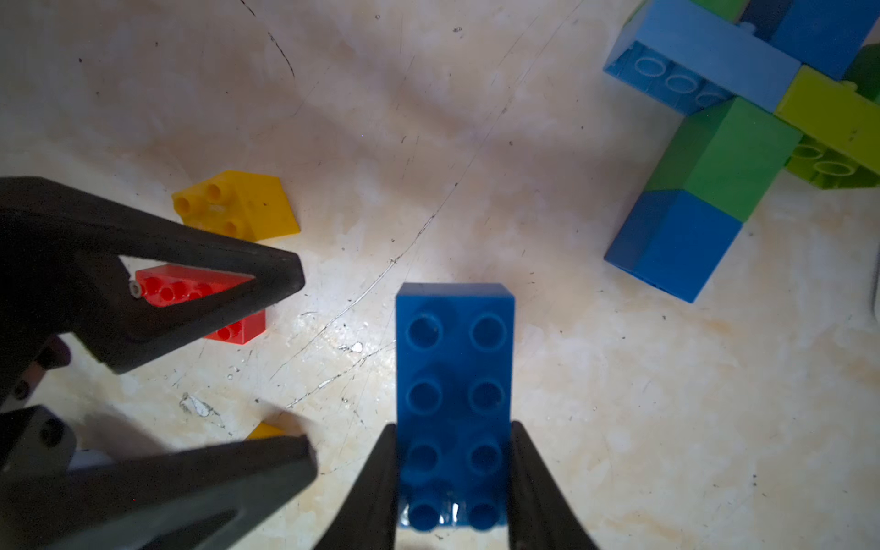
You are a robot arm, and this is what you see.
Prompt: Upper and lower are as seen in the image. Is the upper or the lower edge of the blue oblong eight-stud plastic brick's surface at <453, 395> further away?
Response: lower

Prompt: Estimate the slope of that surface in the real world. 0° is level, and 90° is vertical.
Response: 8 degrees

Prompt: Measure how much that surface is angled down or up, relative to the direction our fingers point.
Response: up by 23 degrees

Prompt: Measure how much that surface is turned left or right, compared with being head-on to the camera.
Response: right by 3 degrees

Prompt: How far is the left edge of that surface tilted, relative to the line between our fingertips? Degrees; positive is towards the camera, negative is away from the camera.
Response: 1

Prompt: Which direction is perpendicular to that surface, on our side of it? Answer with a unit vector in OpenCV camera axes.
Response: (0.00, 0.08, -1.00)

